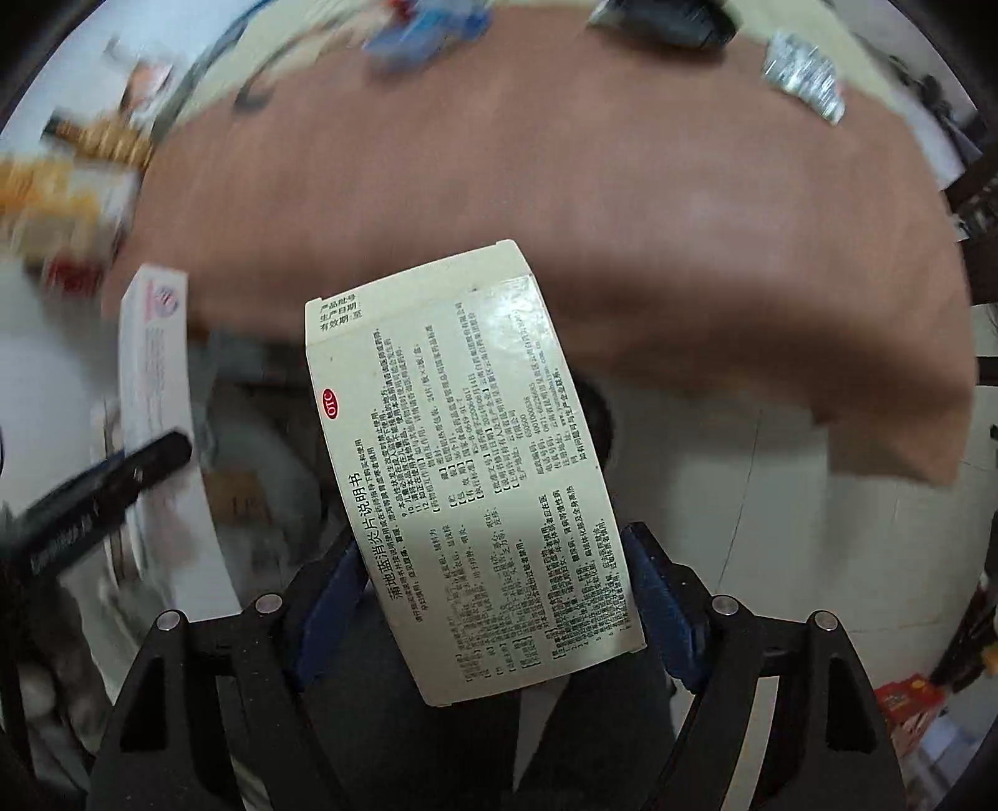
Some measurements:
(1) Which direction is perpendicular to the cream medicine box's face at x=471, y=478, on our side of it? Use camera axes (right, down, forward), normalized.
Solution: [0.02, -0.12, -0.99]
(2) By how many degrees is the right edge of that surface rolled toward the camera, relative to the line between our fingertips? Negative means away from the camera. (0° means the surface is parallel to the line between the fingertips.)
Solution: -1
